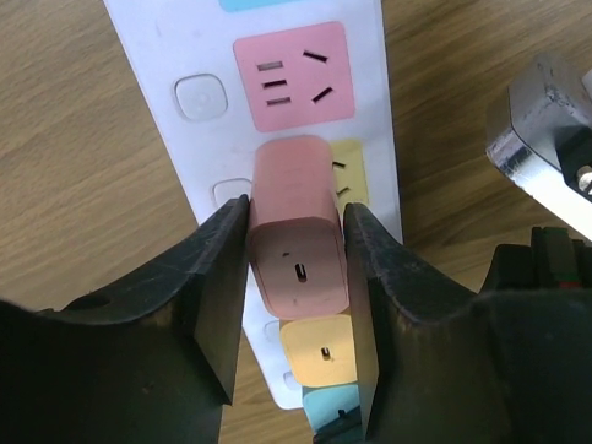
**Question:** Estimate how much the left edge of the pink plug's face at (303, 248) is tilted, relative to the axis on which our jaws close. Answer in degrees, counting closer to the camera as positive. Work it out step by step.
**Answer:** Normal (right, down, forward): [0.03, 0.61, -0.79]
Line between the fingertips: [1.00, 0.00, -0.05]
Result: 4

